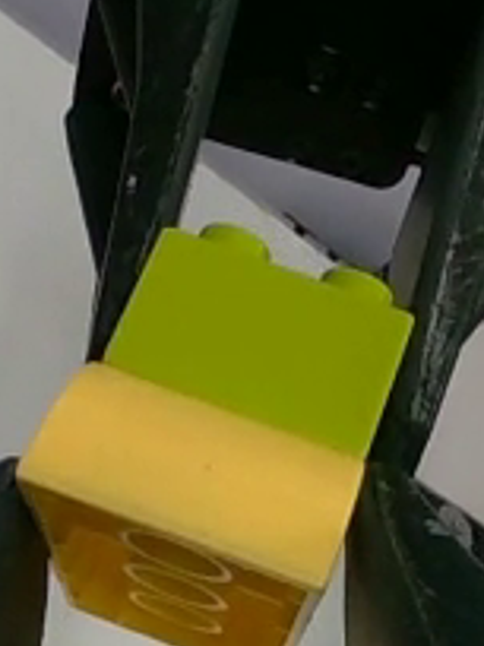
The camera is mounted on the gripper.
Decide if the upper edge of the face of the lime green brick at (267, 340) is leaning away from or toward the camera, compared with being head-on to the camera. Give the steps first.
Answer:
Normal (right, down, forward): [0.05, -0.42, -0.90]
Result: Away from the camera.
